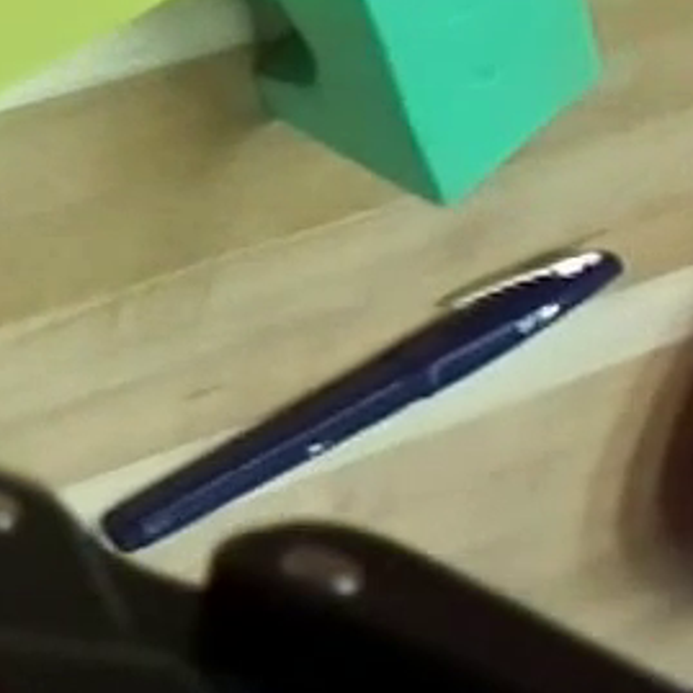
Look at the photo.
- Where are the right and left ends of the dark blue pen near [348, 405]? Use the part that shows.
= [615, 254] and [109, 540]
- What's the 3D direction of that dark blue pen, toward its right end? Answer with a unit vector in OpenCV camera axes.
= (0.67, -0.45, 0.59)
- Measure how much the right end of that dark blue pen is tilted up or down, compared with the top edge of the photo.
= 29 degrees up
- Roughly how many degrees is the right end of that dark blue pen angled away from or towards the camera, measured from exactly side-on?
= 36 degrees away from the camera
